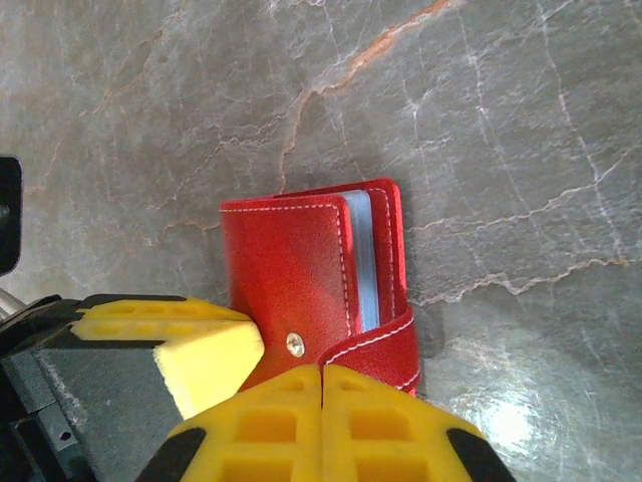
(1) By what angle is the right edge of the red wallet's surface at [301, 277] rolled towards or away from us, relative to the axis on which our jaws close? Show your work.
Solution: Normal (right, down, forward): [-0.65, 0.12, -0.75]
Line between the fingertips: [1.00, 0.00, -0.01]
Result: Towards us by 40°.
